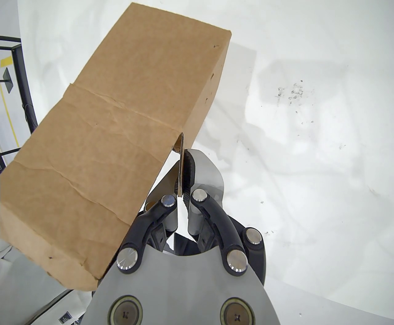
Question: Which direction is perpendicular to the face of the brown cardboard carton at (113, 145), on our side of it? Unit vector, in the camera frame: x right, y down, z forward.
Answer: [0.08, -0.15, -0.99]

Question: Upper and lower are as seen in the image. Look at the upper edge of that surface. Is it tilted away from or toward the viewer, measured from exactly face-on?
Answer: Away

